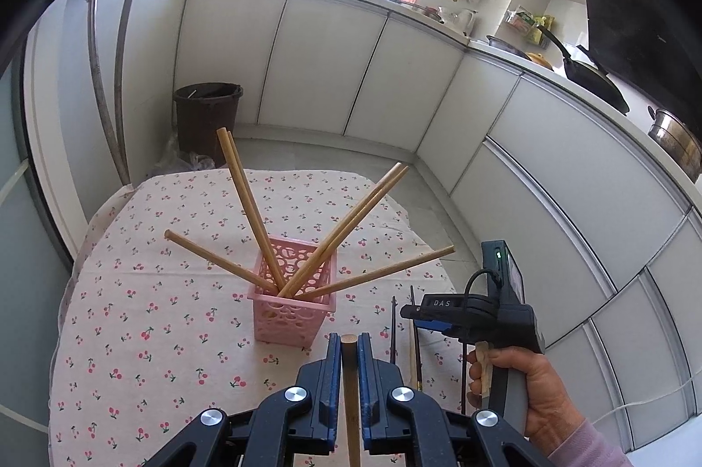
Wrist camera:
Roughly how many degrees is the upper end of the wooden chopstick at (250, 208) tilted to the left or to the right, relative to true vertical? left by 27°
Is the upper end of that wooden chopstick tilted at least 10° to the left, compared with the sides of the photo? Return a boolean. true
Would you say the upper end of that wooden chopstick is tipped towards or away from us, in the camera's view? towards
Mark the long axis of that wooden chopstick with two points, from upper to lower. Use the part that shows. (221, 127) and (283, 288)
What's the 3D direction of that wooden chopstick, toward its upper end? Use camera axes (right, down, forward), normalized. x=-0.23, y=-0.88, z=-0.41
